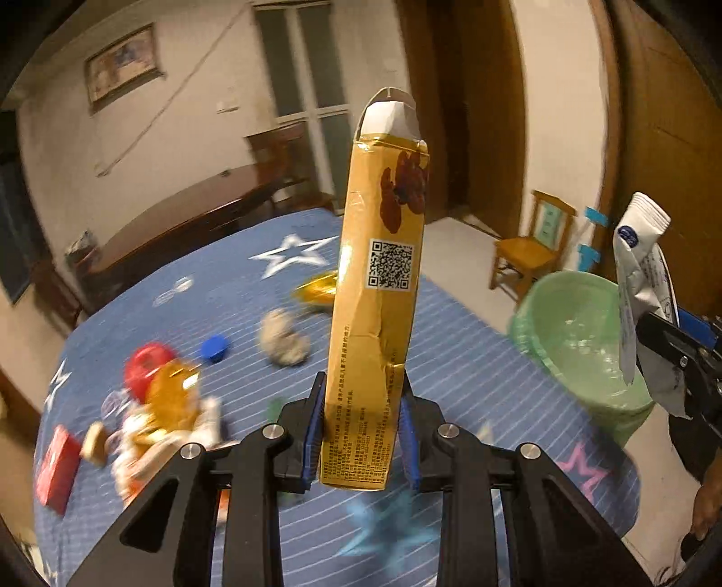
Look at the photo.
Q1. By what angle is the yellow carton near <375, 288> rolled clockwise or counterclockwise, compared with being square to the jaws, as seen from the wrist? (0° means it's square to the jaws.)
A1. CW by 5°.

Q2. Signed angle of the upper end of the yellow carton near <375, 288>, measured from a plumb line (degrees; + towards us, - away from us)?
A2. -33

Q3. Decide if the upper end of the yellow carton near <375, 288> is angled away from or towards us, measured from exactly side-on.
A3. Towards.

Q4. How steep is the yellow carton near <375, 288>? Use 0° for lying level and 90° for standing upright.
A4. 54°.

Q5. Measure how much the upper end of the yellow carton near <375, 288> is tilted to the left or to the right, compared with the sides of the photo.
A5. Right by 6°.

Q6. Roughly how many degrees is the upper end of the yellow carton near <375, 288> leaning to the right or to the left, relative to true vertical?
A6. Right by 17°.

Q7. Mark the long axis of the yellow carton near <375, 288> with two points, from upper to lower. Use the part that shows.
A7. <394, 88> and <352, 489>

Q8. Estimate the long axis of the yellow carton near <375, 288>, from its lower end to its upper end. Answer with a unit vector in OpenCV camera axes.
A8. (0.10, -0.99, -0.11)

